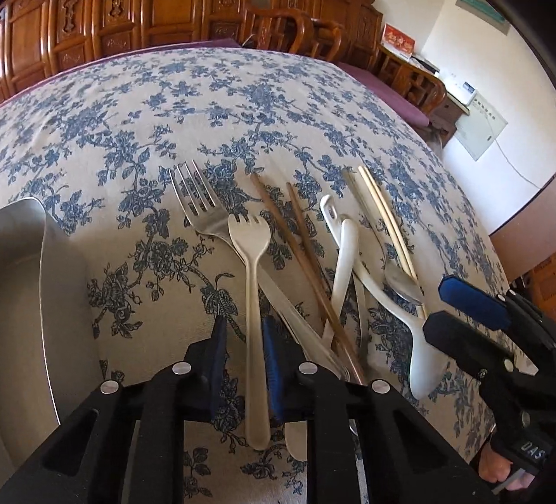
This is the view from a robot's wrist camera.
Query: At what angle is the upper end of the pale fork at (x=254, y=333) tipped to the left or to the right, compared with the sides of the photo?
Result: 2° left
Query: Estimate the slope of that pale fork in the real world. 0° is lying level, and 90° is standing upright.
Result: 2°
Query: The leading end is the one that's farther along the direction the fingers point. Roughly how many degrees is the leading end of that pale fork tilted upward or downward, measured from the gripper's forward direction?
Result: 52° up
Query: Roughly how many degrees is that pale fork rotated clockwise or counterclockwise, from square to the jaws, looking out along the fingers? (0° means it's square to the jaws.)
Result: 2° CCW
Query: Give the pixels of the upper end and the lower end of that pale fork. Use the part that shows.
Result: (x=249, y=214) and (x=257, y=450)
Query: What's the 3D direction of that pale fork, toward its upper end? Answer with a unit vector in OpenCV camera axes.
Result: [-0.08, -0.90, 0.42]
